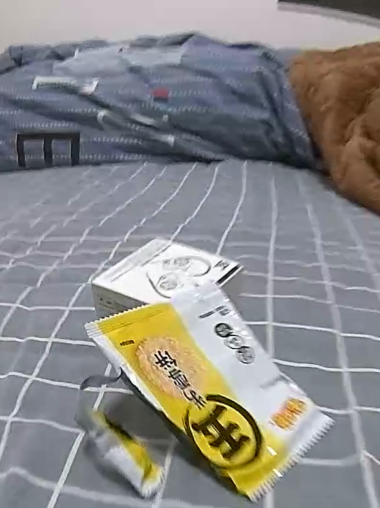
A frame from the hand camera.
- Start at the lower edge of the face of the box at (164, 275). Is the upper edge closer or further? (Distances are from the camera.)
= further
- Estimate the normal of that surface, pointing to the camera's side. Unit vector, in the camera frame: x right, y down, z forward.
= (-0.01, -0.87, -0.49)
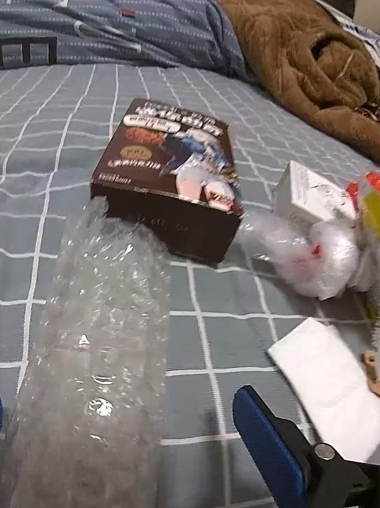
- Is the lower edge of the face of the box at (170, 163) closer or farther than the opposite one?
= closer
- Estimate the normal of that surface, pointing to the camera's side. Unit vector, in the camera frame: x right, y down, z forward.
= (0.28, -0.63, -0.73)
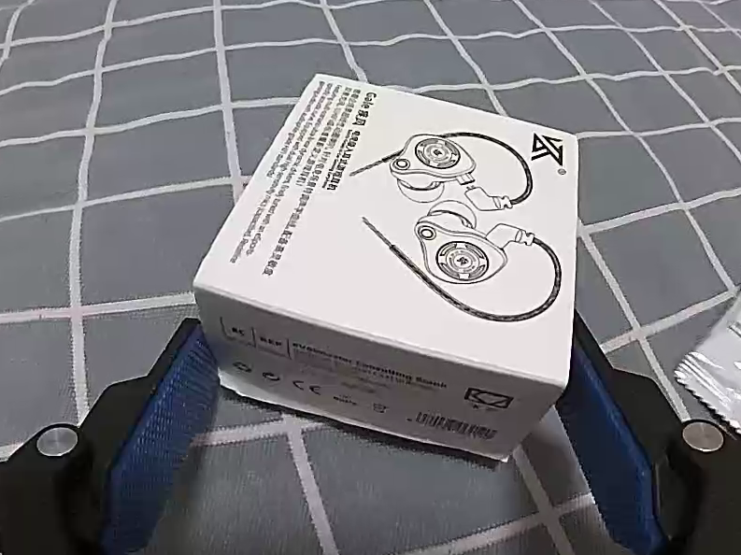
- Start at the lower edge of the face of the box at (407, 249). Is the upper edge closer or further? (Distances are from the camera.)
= further
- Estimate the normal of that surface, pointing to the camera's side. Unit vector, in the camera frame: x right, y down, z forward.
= (0.09, -0.56, -0.82)
